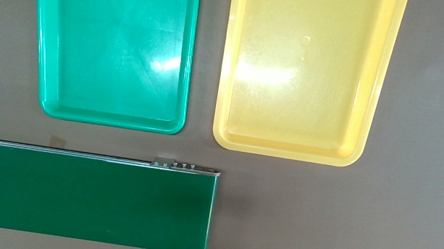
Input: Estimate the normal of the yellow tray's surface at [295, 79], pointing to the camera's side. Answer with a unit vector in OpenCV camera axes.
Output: [0.00, 0.09, -1.00]
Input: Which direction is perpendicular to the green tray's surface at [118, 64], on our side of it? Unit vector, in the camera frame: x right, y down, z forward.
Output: [0.00, 0.08, -1.00]
